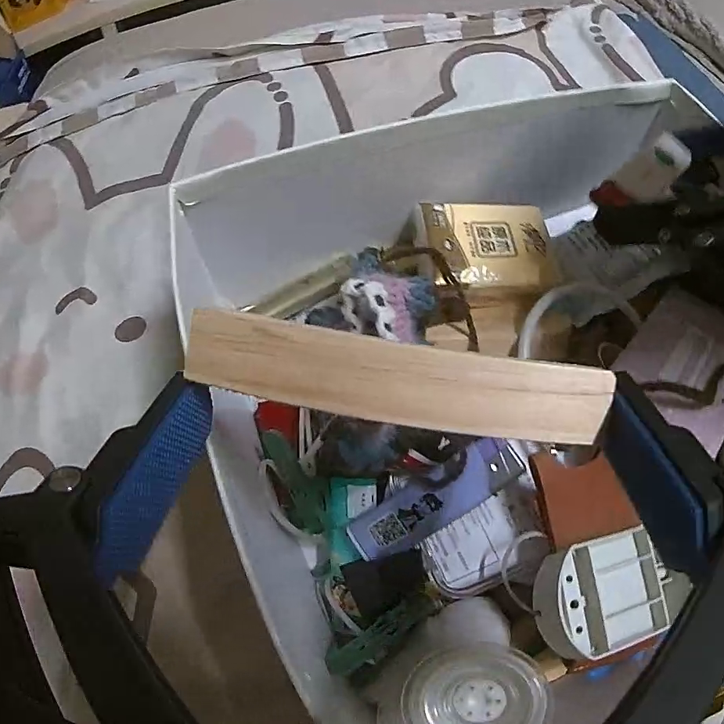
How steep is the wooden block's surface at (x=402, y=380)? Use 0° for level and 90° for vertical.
22 degrees
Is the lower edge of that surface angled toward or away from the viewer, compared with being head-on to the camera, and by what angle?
4 degrees away from the viewer
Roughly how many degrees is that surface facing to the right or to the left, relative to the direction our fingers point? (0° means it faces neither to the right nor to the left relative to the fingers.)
1 degree to the left
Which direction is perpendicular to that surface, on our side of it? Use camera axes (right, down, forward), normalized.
(-0.08, 0.04, -1.00)
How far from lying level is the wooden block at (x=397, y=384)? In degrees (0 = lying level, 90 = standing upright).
0 degrees
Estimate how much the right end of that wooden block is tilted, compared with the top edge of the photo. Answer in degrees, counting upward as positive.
-10
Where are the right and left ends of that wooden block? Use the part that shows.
(x=610, y=412) and (x=187, y=338)
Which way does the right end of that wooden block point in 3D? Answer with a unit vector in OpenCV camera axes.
(0.98, 0.18, -0.07)
